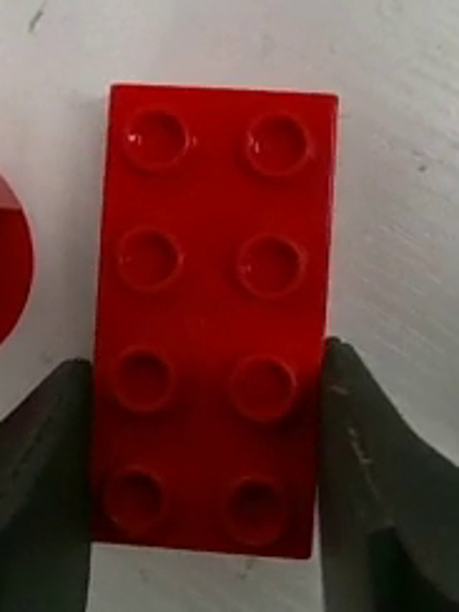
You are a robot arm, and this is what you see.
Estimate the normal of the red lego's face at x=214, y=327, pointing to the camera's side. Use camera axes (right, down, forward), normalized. x=-0.07, y=0.01, z=-1.00
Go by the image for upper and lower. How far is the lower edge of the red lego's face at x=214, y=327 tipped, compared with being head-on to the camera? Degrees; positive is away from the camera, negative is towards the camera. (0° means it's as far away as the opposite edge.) 2
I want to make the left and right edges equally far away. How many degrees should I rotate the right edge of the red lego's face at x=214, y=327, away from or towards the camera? turn it 5° away from the camera
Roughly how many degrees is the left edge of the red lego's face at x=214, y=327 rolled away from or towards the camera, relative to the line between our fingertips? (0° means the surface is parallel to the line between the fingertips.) 3° away
